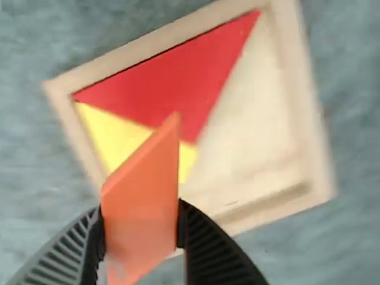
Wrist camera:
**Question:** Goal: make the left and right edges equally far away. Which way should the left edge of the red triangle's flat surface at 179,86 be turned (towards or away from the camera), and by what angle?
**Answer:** Turn it 8° away from the camera.

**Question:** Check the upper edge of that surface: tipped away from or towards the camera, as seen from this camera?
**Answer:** Towards the camera.

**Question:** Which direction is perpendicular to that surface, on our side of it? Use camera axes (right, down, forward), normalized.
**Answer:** [0.17, 0.32, -0.93]

